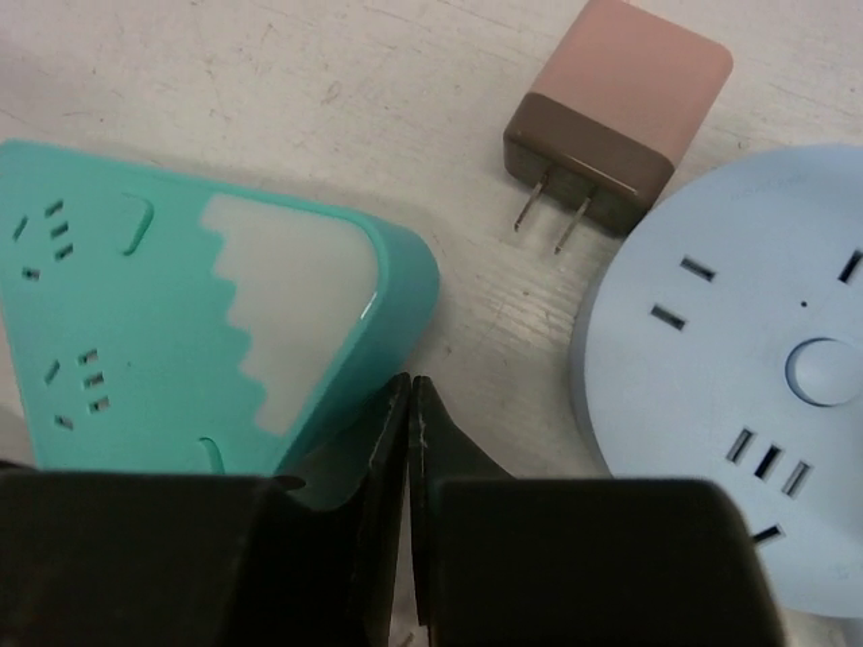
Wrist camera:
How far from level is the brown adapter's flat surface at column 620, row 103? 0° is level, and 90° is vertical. 2°
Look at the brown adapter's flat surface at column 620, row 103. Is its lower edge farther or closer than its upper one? closer
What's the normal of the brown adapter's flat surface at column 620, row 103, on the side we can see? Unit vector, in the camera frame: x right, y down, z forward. x=-0.16, y=-0.13, z=-0.98
